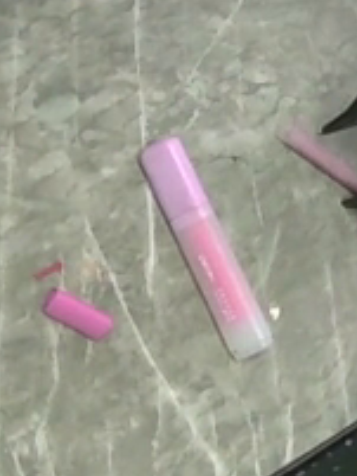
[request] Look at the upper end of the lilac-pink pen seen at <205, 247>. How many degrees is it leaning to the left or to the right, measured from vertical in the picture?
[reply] 26 deg to the left
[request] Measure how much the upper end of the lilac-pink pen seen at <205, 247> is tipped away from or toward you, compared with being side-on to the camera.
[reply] 2 deg away from me
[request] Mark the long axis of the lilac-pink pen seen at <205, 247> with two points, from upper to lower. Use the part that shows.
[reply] <154, 142> and <256, 355>
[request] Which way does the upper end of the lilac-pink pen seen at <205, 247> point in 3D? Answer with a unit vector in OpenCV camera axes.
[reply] x=-0.43, y=-0.90, z=0.05
